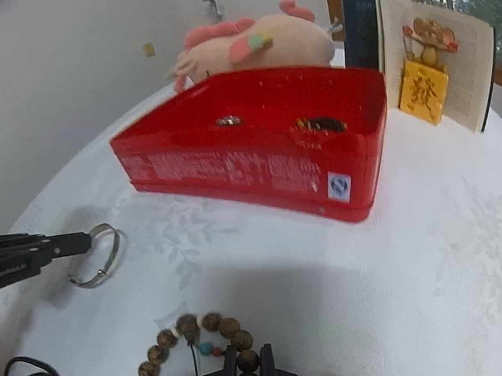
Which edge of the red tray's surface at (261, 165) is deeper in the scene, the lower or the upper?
The lower edge.

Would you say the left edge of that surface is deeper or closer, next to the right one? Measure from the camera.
Deeper.

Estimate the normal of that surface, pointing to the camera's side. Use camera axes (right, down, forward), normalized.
(-0.42, 0.58, -0.69)

